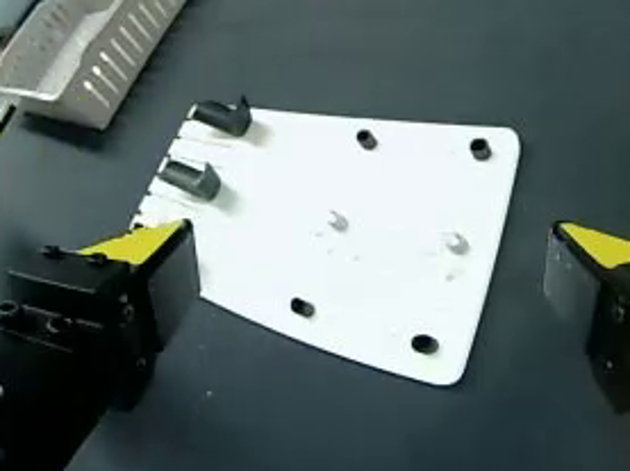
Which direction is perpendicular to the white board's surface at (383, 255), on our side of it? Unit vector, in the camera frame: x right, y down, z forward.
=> x=-0.48, y=-0.34, z=-0.81
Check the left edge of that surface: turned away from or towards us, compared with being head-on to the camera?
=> away from us
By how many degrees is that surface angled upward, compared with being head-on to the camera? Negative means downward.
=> 19
